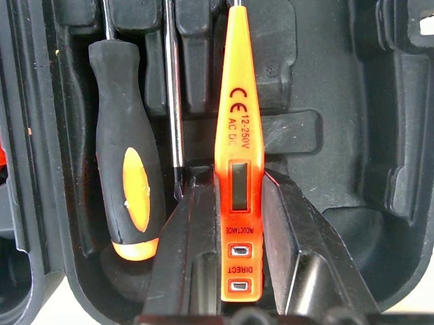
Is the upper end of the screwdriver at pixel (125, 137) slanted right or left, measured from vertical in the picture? Left.
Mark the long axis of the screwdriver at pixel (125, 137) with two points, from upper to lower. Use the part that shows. (105, 0) and (144, 259)
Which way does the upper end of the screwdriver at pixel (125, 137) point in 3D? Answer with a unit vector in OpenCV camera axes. [-0.13, -0.99, -0.05]
